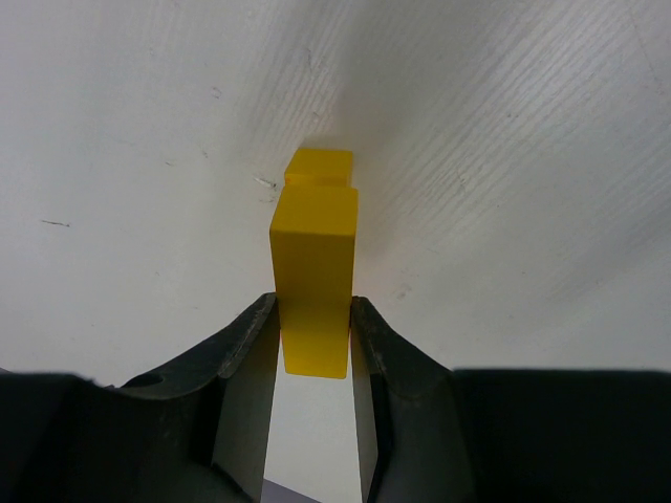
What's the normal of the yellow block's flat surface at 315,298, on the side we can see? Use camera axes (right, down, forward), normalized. [-0.11, 0.62, -0.78]
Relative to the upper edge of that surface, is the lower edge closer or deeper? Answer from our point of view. Deeper.
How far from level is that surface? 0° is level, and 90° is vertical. 2 degrees.
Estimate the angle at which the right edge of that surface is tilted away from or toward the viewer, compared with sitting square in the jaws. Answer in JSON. {"direction": "toward", "degrees": 6}
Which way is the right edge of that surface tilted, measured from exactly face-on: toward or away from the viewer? Toward.
